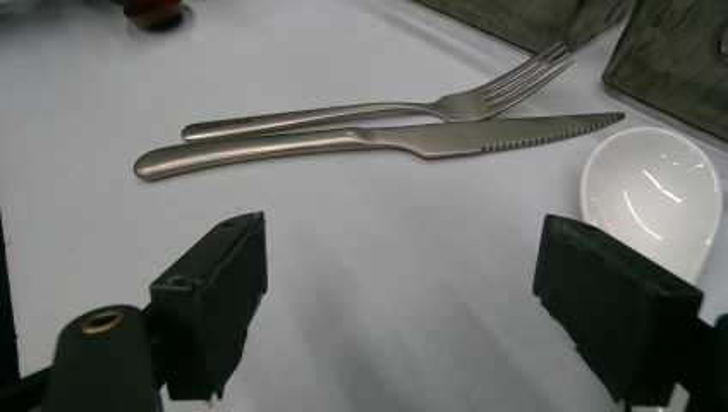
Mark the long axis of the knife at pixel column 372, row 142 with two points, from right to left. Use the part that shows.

column 623, row 127 and column 132, row 157

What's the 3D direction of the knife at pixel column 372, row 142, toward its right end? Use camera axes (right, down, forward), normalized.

[1.00, -0.05, -0.09]

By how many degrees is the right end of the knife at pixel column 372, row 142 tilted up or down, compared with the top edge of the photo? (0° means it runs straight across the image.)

3° up

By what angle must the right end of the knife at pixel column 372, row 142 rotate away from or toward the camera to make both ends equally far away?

turn it 5° away from the camera

